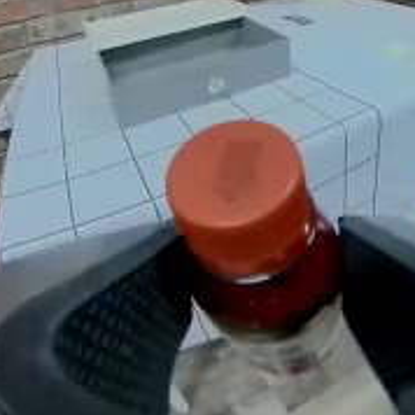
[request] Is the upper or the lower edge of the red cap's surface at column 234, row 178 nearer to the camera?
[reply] Lower
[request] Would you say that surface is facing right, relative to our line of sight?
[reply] No
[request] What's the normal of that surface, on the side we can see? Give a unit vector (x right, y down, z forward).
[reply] x=-0.27, y=-0.49, z=-0.83
